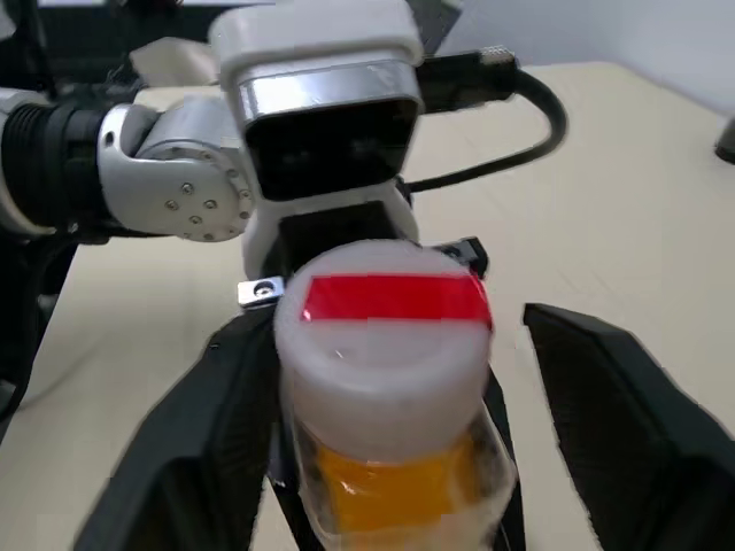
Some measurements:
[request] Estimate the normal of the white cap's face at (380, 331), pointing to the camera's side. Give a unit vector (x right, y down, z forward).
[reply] x=-0.01, y=-0.62, z=-0.78
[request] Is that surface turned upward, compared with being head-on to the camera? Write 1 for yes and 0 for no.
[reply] 1
